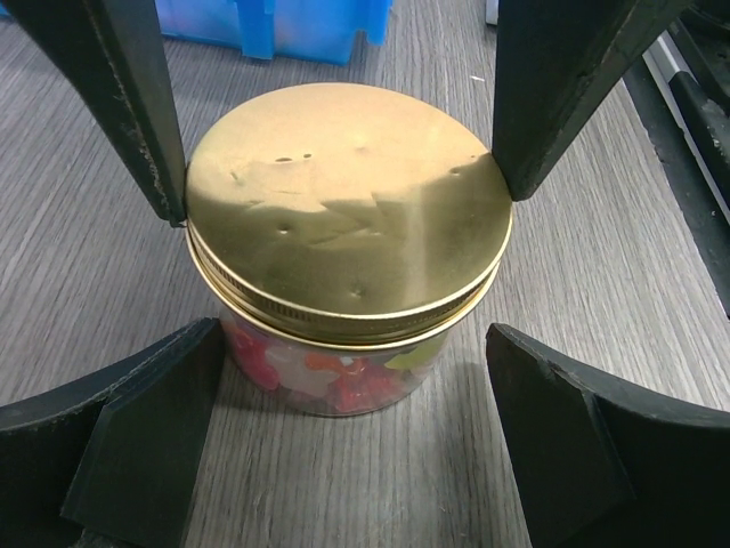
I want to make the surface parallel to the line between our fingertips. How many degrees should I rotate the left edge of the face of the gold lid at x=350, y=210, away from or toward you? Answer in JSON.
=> {"turn": "away", "degrees": 6}
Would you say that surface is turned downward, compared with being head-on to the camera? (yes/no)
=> No.
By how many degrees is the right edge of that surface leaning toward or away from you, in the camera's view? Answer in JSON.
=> {"direction": "away", "degrees": 7}
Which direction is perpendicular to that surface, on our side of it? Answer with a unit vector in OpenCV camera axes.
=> x=0.12, y=-0.55, z=-0.83
